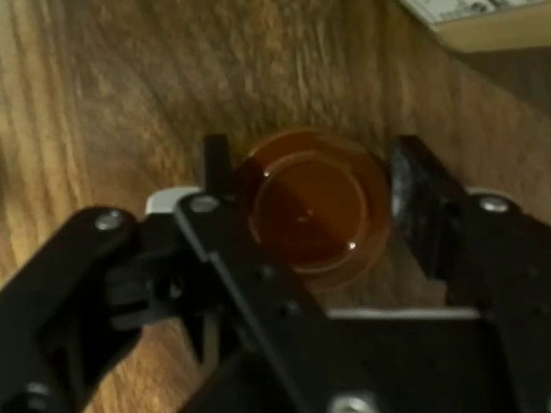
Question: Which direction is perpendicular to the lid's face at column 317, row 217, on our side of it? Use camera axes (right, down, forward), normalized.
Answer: [0.05, 0.20, -0.98]

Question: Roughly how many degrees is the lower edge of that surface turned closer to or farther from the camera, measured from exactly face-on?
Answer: 12° farther

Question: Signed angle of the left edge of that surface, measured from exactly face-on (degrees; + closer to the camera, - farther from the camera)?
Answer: 7

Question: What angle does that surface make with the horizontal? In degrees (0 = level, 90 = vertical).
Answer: 4°

